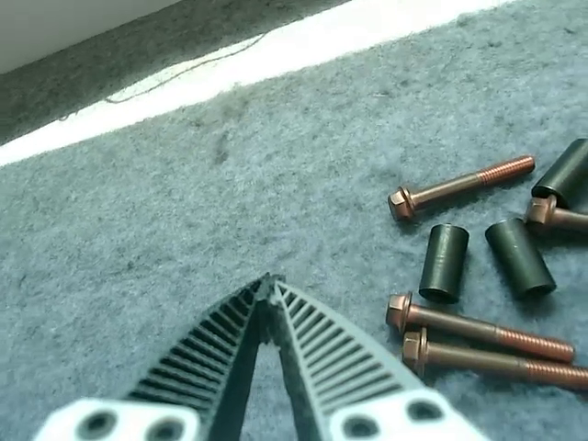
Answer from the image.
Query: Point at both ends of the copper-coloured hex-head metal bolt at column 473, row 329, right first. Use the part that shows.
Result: column 574, row 354 and column 388, row 307
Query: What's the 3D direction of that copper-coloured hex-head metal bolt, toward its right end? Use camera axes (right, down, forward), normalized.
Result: (0.93, 0.19, -0.31)
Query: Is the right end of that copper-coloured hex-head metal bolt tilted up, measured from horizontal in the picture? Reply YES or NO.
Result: NO
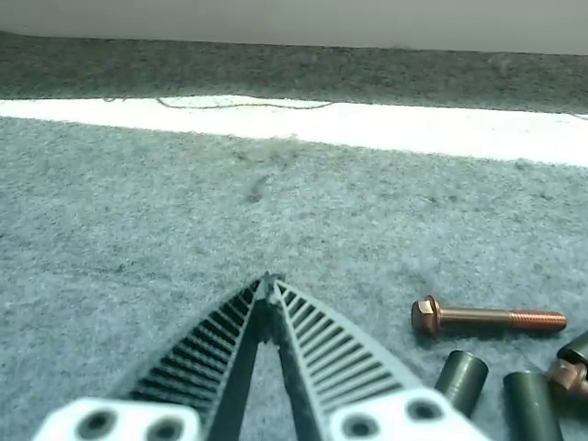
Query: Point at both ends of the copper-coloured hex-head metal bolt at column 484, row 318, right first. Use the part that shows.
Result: column 566, row 322 and column 411, row 315
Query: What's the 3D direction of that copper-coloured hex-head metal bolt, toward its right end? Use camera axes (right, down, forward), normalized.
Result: (1.00, 0.06, 0.04)
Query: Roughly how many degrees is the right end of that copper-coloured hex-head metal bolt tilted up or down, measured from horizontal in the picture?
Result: 3 deg down
